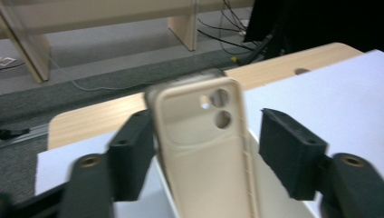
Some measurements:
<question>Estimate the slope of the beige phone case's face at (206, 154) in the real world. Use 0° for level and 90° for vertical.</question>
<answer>53 deg.</answer>
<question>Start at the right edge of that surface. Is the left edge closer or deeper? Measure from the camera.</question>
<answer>Closer.</answer>
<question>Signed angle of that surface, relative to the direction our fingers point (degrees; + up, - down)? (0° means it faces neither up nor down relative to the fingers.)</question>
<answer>9</answer>
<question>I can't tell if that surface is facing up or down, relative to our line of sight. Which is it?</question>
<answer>Down.</answer>
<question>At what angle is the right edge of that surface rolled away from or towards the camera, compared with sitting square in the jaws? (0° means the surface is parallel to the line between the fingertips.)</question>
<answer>15 deg away from the camera.</answer>
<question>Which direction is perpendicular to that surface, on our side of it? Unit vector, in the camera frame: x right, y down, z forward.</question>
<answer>x=0.26, y=0.14, z=-0.96</answer>
